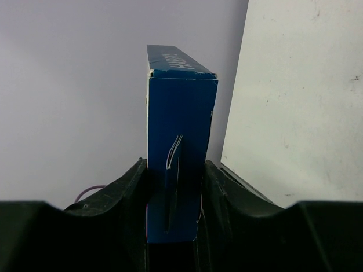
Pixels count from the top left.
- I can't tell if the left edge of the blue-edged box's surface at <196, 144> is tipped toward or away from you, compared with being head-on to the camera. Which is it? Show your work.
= Normal (right, down, forward): x=0.13, y=0.40, z=-0.91
Result: Toward me
